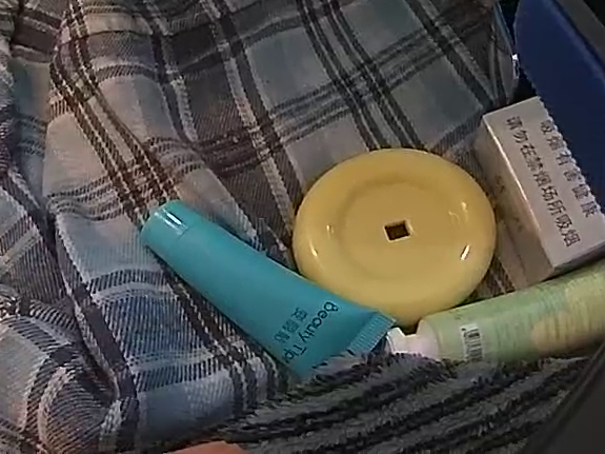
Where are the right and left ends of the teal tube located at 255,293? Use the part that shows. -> 364,363 and 152,214
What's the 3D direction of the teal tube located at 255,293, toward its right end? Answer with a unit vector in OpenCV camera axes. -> x=0.79, y=0.57, z=-0.22
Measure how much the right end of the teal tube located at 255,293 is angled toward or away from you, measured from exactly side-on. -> Toward me by 13 deg
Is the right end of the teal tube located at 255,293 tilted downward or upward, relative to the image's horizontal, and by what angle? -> Downward by 35 deg
